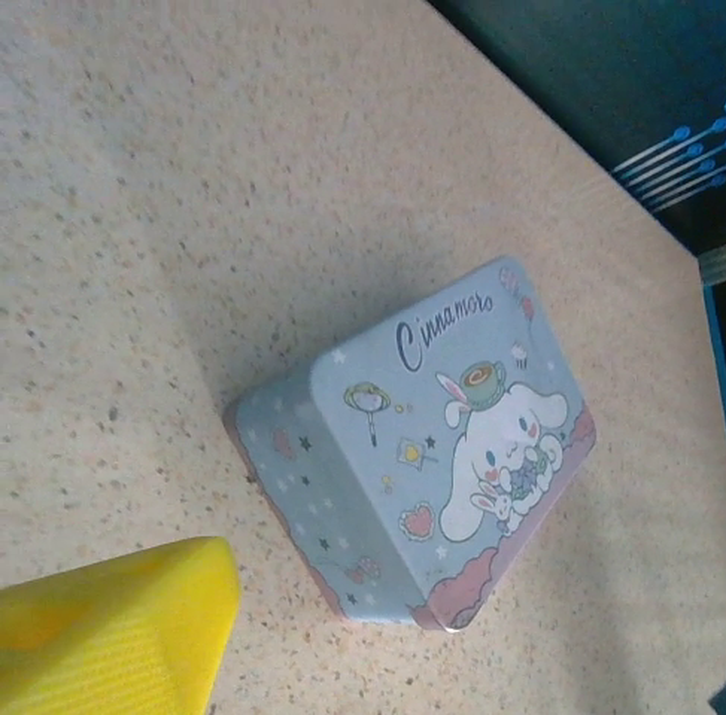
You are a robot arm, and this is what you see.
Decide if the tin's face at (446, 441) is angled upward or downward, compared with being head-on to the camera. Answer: Up
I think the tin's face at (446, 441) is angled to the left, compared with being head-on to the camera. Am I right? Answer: No
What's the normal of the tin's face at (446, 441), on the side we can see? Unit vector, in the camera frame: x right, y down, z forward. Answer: x=0.60, y=-0.25, z=-0.76
